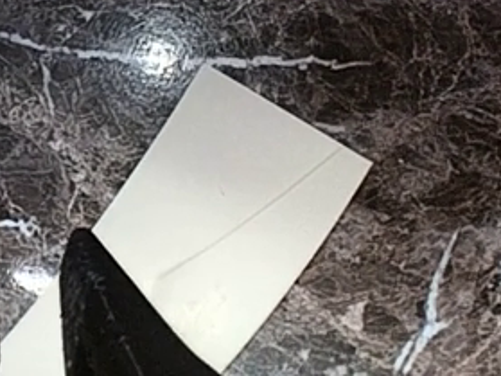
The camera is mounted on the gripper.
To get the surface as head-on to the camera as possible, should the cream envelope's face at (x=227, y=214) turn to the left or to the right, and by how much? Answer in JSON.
{"turn": "right", "degrees": 12}
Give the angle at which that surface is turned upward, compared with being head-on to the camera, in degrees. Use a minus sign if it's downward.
1
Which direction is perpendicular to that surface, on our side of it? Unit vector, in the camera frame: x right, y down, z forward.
x=-0.18, y=-0.05, z=-0.98
